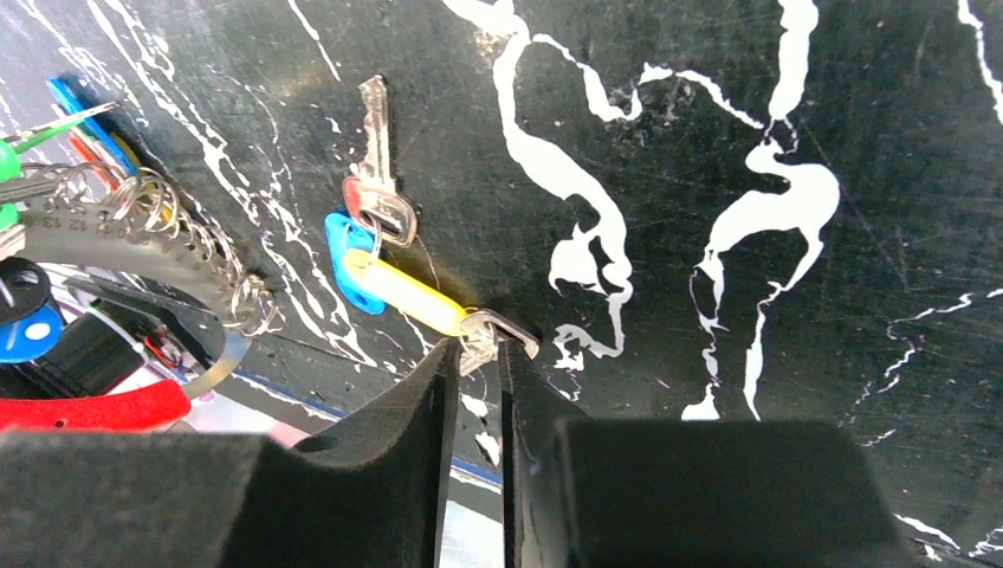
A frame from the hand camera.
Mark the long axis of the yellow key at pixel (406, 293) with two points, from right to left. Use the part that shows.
(468, 327) and (341, 258)
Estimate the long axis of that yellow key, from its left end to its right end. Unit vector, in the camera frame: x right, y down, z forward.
(0.87, 0.46, -0.15)
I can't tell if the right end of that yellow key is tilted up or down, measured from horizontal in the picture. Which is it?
Down.
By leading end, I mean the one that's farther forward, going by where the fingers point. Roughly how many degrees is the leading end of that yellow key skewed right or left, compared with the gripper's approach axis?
Left by 62 degrees.
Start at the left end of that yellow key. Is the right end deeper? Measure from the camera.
No.
